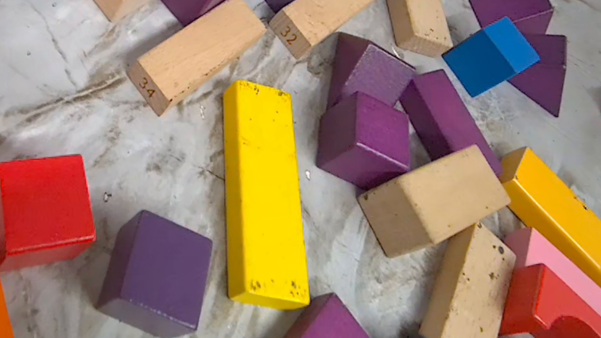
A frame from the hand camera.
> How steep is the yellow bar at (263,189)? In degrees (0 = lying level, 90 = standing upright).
2 deg
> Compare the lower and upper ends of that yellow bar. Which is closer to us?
the lower end
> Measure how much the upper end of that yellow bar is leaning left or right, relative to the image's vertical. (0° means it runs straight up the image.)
5 deg left
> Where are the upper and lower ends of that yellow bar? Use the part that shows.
(254,79) and (273,310)
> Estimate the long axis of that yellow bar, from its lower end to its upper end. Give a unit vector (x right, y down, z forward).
(-0.09, -0.95, 0.31)
